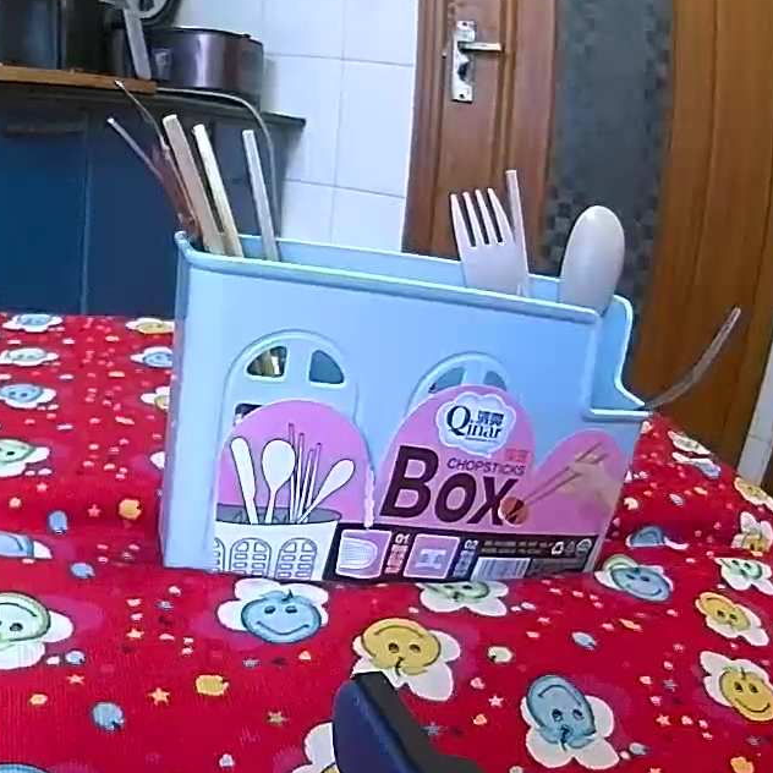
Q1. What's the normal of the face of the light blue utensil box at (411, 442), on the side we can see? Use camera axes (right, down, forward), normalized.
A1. (0.33, 0.34, -0.88)

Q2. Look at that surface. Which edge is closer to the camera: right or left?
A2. Left.

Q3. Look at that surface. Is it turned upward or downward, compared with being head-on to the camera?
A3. Down.

